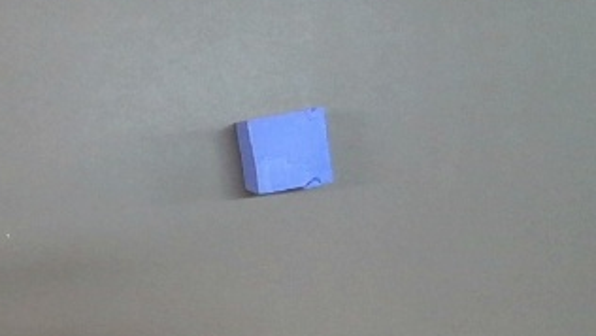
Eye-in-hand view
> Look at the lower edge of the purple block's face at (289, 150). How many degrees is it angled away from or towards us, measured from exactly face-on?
0 deg.
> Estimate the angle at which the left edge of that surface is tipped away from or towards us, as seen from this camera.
Towards by 13 deg.
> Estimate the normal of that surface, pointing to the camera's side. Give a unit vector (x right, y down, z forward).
[0.24, 0.02, -0.97]
